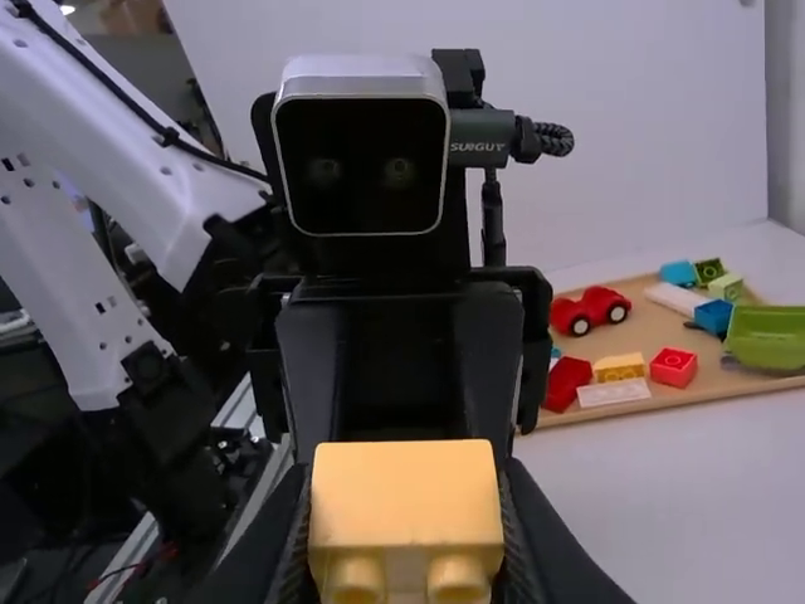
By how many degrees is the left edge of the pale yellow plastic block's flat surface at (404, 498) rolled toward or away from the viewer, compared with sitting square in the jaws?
1° away
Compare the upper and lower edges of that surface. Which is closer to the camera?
Lower
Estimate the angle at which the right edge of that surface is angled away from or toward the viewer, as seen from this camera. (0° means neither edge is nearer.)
2° toward
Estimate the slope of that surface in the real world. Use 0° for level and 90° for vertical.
27°
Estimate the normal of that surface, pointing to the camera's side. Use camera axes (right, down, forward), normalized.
(-0.03, -0.71, -0.70)
